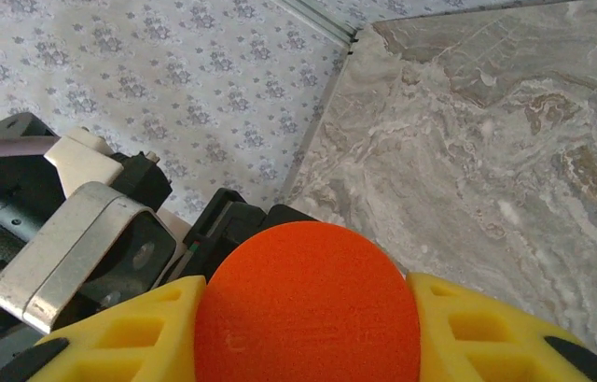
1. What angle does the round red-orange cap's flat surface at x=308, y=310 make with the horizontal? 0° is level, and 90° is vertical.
53°
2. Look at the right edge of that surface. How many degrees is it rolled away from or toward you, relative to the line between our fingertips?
0°
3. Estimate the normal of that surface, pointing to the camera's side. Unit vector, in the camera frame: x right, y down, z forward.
x=-0.01, y=-0.34, z=-0.94
